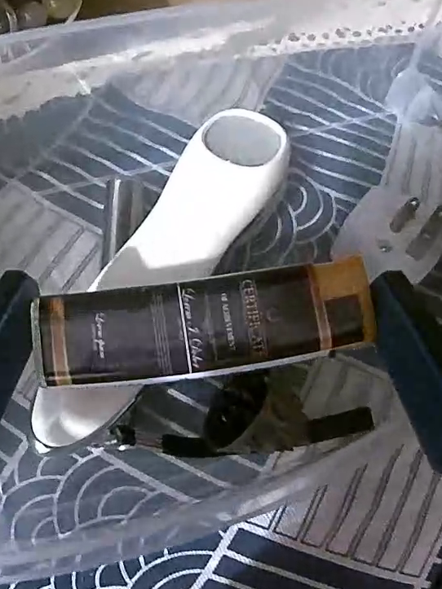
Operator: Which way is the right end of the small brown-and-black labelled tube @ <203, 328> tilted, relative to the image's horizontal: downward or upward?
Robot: Upward
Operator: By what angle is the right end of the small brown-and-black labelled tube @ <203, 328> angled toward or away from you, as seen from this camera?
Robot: Away from me by 5°
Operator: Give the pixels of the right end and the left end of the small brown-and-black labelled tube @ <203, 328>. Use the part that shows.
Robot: <371, 293> and <33, 349>
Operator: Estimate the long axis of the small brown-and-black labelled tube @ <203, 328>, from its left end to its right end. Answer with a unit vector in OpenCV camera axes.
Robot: (0.98, -0.17, 0.13)
